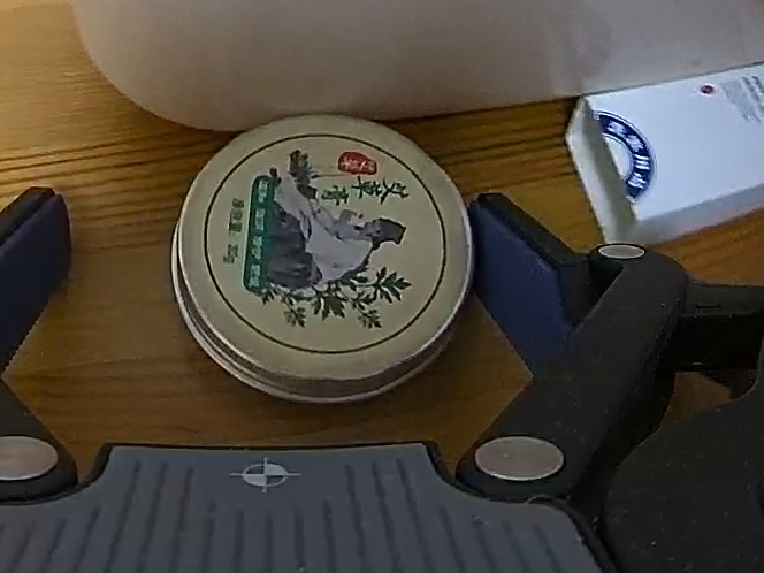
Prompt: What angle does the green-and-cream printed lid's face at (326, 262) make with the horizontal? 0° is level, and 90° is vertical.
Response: 3 deg

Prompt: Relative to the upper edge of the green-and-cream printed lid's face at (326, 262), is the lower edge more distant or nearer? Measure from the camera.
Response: nearer

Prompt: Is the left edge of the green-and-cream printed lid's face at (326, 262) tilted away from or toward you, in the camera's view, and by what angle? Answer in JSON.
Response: {"direction": "toward", "degrees": 4}

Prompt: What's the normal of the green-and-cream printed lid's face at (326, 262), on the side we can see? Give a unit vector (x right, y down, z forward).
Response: x=0.12, y=-0.32, z=-0.94

